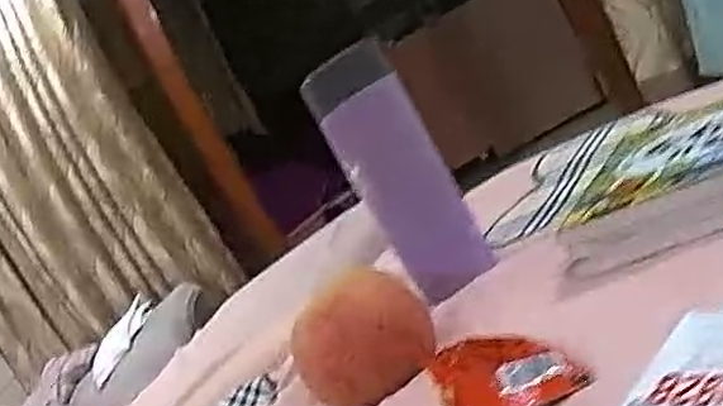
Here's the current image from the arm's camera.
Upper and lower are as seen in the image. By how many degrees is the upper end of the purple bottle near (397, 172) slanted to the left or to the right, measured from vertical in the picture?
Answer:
to the left by 29 degrees
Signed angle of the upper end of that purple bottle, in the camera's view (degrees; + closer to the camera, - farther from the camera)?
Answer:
3
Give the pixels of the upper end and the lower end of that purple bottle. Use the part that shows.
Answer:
(336, 56) and (464, 287)
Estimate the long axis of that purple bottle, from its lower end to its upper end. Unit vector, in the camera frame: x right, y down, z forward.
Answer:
[-0.54, -0.84, -0.06]
